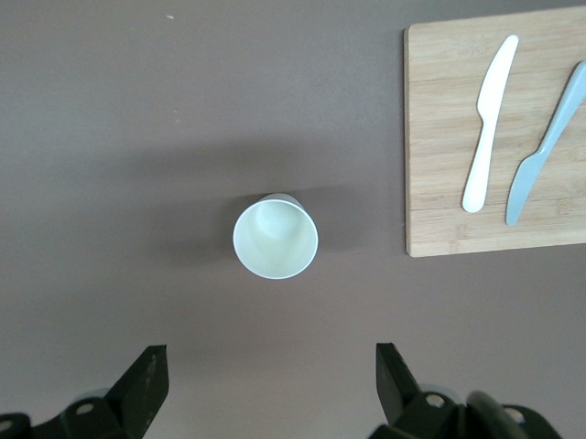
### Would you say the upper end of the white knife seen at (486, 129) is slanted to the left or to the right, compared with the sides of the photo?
to the right

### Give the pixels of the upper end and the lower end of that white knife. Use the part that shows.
(502, 35) and (472, 212)

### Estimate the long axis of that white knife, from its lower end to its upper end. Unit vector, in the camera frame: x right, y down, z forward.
(0.05, -0.97, -0.23)

